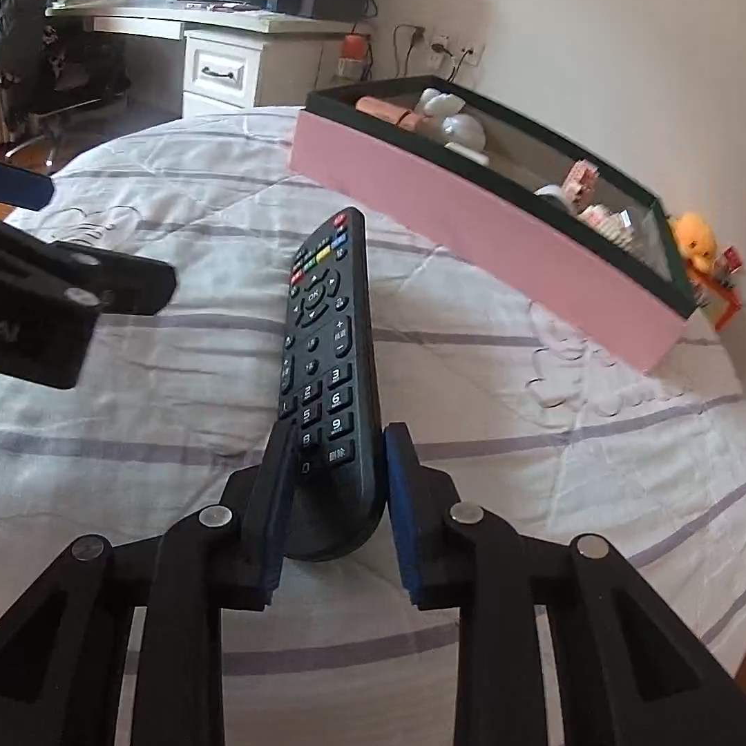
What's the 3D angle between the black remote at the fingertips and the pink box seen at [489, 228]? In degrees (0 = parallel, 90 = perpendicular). 54°
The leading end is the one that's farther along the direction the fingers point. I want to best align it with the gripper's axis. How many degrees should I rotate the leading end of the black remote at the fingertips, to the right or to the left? Turn it to the right by 3°
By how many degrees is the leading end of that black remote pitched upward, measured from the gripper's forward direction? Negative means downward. 32
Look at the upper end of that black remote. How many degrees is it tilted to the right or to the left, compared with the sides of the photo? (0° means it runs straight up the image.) To the left by 3°
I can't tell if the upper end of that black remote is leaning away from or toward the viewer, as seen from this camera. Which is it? Away from the viewer
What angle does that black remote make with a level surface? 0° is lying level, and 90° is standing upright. 0°
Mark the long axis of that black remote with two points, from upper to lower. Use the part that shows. [322, 208] and [341, 560]
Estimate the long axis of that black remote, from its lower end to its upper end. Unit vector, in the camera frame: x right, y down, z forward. (-0.11, -0.79, 0.60)
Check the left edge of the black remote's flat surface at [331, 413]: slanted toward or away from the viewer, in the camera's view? Away from the viewer
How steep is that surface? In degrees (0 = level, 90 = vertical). 54°
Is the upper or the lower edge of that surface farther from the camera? The upper edge
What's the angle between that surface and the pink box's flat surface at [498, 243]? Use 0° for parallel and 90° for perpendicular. 59°
